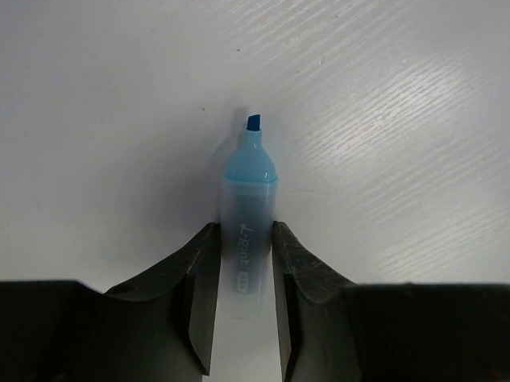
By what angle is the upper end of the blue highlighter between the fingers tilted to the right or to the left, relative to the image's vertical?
right by 4 deg
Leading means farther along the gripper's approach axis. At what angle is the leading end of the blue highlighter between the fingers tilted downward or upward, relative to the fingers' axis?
up by 63 deg
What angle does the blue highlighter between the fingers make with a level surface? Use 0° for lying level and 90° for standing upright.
1 deg
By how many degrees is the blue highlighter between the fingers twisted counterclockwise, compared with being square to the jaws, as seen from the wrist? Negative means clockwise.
-5
